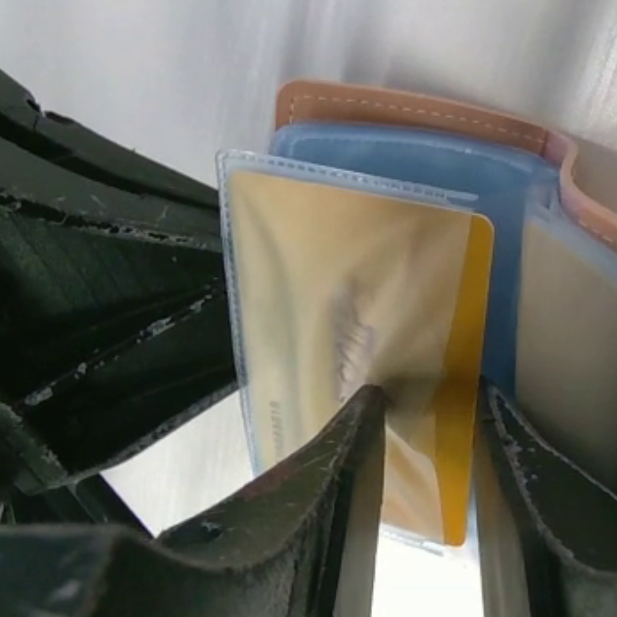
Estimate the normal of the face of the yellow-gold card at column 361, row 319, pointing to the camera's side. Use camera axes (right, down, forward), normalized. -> x=-0.47, y=0.39, z=-0.79
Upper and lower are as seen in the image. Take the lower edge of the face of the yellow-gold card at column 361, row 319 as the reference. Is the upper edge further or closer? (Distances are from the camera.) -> Closer
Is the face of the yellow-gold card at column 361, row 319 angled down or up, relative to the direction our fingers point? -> Up
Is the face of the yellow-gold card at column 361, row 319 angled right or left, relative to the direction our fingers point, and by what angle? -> Left by 20 degrees
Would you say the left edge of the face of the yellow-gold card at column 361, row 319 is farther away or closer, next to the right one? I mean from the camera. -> Farther away
